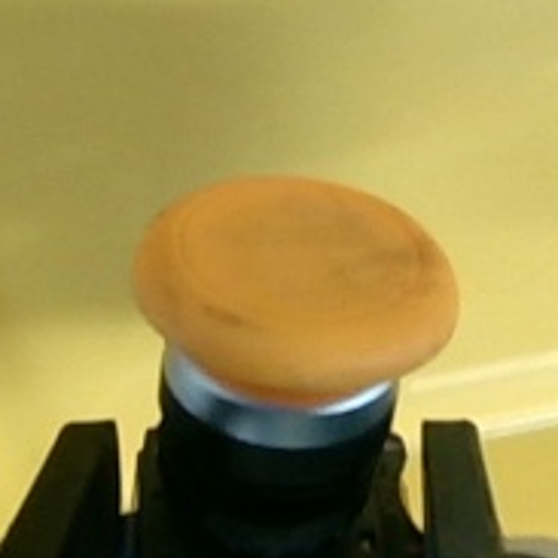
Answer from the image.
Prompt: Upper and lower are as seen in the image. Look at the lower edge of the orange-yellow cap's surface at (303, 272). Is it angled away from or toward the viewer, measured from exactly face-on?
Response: toward

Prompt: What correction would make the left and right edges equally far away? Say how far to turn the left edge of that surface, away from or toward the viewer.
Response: turn it 7 deg away from the viewer

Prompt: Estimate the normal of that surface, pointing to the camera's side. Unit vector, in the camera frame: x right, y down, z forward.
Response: x=0.08, y=-0.72, z=-0.69

